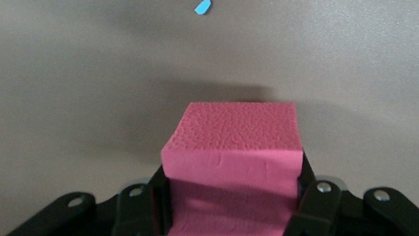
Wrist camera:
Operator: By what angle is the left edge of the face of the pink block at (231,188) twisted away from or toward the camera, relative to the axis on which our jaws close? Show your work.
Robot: Normal (right, down, forward): x=-0.18, y=0.34, z=-0.92
Line between the fingertips: x=0.99, y=0.00, z=-0.15
Result: 2 degrees away
